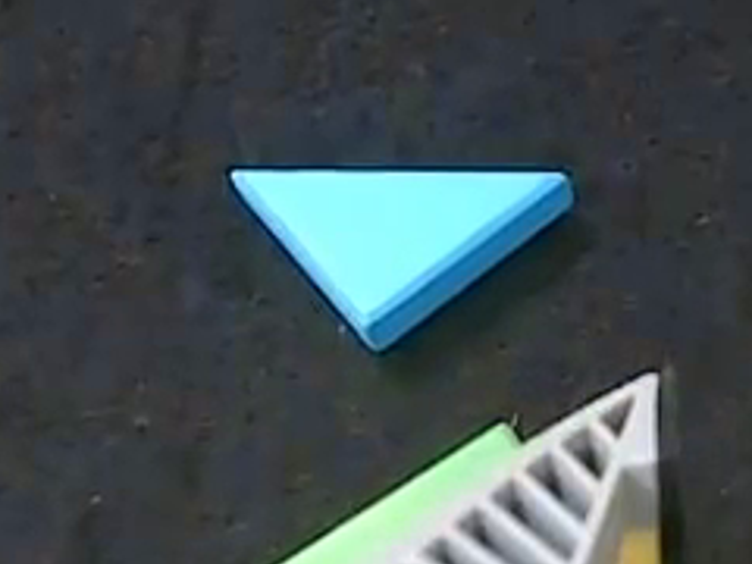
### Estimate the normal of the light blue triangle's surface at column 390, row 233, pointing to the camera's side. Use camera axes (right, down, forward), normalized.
[-0.30, -0.50, -0.81]

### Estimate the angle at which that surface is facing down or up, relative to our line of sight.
up by 34 degrees

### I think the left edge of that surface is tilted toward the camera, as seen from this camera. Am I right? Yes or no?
no

